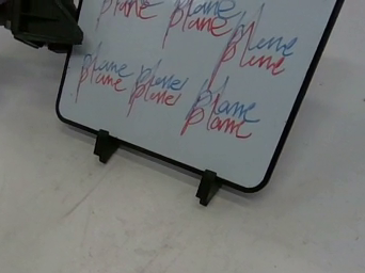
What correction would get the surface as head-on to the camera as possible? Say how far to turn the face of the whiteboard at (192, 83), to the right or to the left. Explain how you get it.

Normal (right, down, forward): (-0.44, -0.10, -0.89)
Result: turn it 26 deg right

